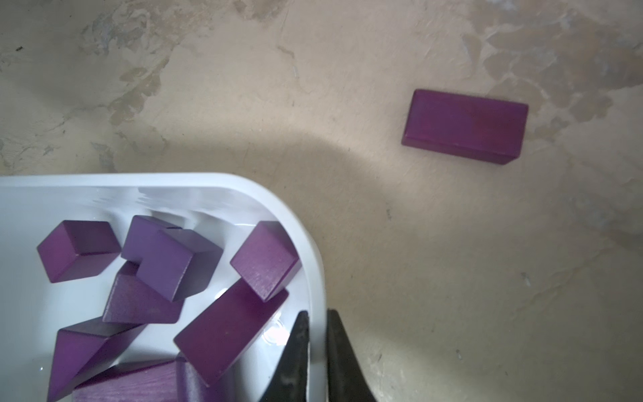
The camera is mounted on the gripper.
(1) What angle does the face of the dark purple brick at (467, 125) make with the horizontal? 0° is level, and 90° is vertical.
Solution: 1°
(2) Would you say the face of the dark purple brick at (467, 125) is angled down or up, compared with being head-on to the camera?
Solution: Up
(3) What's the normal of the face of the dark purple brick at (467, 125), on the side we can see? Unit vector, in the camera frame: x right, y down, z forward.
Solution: x=-0.19, y=-0.12, z=-0.98
